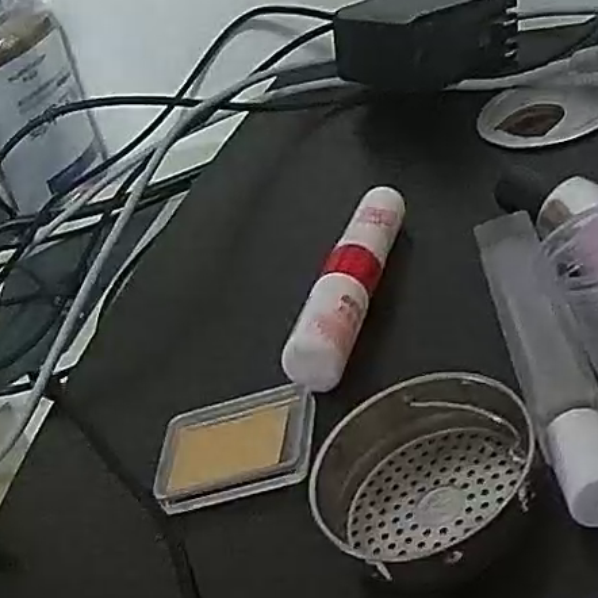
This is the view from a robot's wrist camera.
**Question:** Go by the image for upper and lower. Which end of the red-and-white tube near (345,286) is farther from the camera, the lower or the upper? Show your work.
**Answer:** Ends: upper (389,187); lower (304,387)
Axis, lower to upper (right, down, forward): [0.30, -0.62, 0.72]
Result: The upper end

